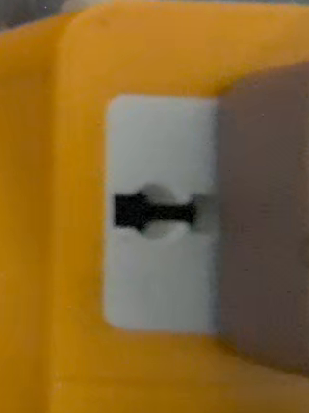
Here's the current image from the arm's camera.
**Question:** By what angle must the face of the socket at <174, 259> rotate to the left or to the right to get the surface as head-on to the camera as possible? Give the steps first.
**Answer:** Normal (right, down, forward): (0.68, -0.01, -0.74)
Result: turn it 43 deg to the left

